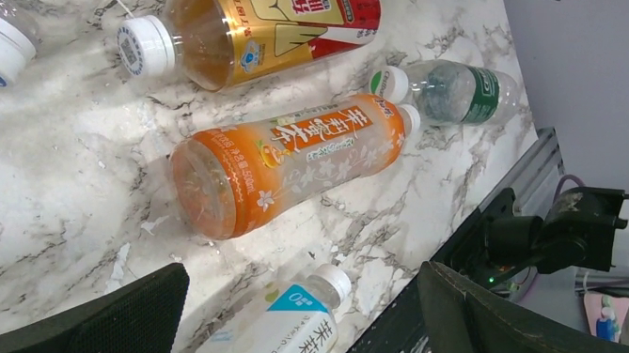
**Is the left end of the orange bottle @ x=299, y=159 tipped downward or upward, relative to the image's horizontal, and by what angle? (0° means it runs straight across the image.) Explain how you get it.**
Ends: left x=180, y=204; right x=418, y=114
Result: 20 degrees downward.

